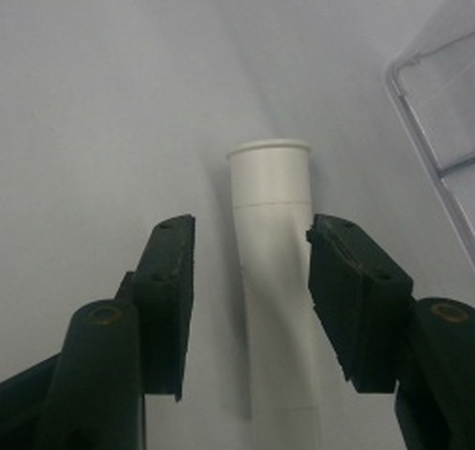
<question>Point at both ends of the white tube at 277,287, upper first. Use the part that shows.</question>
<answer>264,141 and 291,449</answer>
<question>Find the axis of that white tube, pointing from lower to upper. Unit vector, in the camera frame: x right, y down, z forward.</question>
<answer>(-0.08, -1.00, 0.05)</answer>
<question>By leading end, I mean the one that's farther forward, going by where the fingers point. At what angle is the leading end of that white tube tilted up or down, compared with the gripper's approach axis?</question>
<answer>69 deg up.</answer>
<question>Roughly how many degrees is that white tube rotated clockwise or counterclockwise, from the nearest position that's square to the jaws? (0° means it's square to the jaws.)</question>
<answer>5 deg counterclockwise.</answer>
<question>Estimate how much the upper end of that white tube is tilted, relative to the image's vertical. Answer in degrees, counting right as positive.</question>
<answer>-5</answer>
